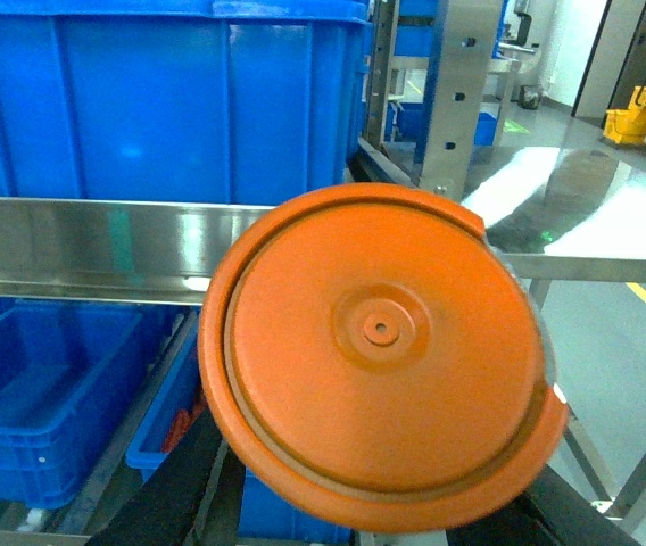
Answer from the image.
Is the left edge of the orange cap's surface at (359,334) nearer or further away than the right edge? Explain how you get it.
Normal (right, down, forward): [0.08, -0.13, -0.99]
Result: Nearer
